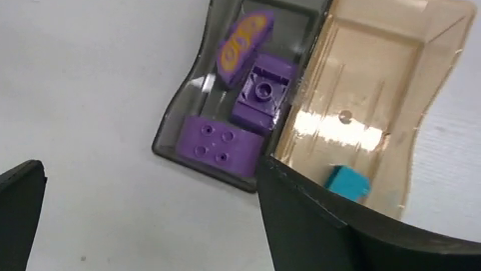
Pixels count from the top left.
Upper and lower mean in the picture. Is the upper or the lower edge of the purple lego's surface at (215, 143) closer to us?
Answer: lower
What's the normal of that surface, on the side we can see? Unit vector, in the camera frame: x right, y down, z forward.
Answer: x=-0.03, y=-0.18, z=-0.98
